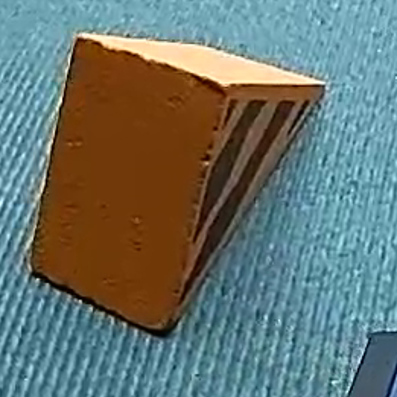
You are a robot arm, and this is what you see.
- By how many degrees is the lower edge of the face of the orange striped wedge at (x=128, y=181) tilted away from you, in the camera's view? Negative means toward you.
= 5
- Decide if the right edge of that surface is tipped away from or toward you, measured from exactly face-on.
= Toward.
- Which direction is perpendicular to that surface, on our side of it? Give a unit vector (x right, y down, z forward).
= x=-0.45, y=0.09, z=-0.89
